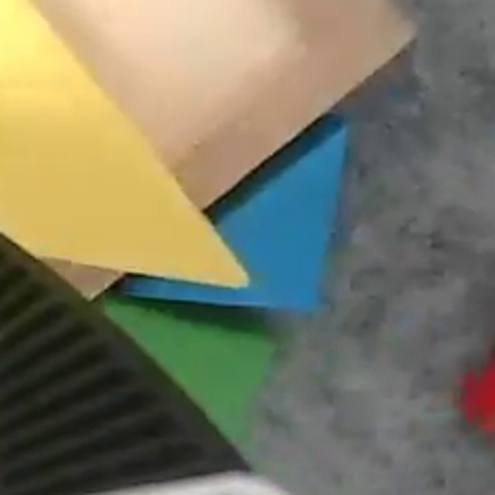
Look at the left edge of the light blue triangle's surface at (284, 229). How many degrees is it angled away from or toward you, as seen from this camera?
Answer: toward me by 20°
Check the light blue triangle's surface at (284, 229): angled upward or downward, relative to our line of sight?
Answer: downward
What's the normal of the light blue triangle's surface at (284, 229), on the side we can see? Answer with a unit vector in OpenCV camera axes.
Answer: (0.28, 0.36, -0.89)
